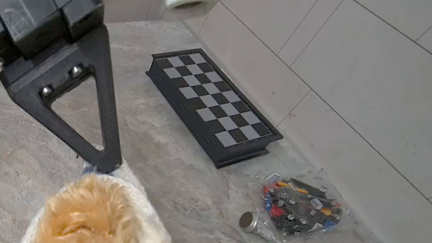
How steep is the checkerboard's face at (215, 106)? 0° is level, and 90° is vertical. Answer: 1°.
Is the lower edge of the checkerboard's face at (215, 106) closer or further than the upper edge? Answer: Closer.
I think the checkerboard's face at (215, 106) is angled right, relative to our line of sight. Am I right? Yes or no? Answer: Yes.
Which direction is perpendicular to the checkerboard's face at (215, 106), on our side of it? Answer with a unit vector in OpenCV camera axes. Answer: (0.45, -0.70, -0.56)
